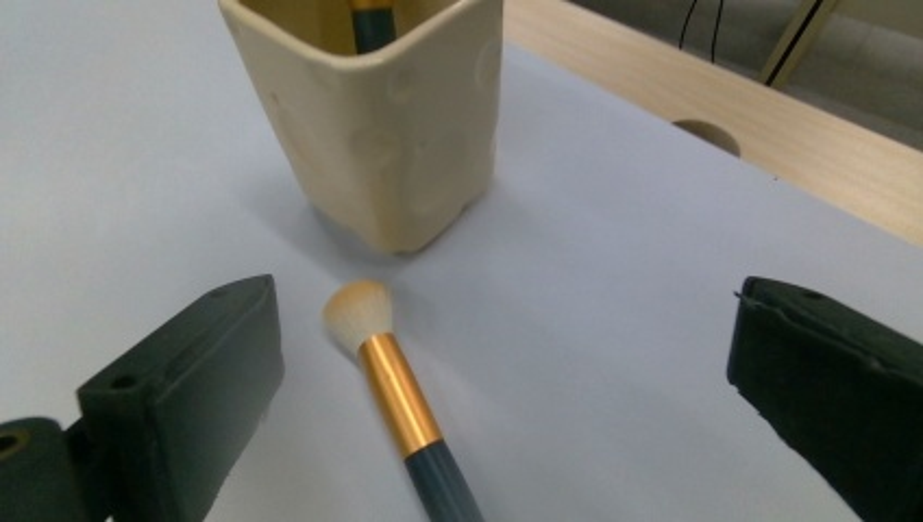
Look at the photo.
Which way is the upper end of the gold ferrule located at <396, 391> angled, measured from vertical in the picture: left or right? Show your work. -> Ends: upper <371, 336>; lower <421, 449>
Result: Left
